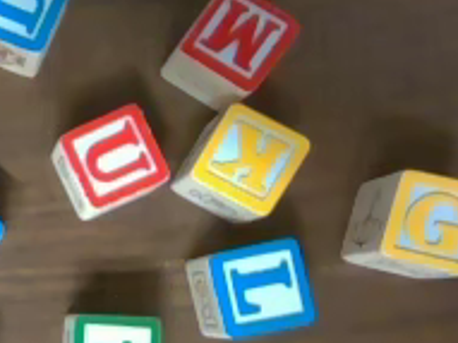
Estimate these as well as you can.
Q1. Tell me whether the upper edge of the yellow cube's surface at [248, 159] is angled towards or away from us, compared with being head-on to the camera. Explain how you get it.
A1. Normal (right, down, forward): x=0.29, y=-0.15, z=-0.95
Result: away from us

